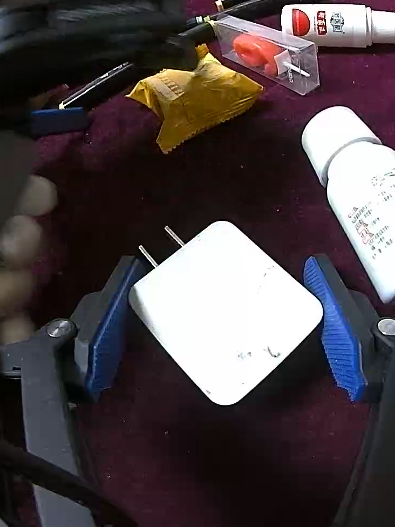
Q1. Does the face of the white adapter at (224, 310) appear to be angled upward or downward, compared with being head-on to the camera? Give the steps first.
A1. Normal (right, down, forward): x=-0.25, y=-0.35, z=-0.90
Result: Upward

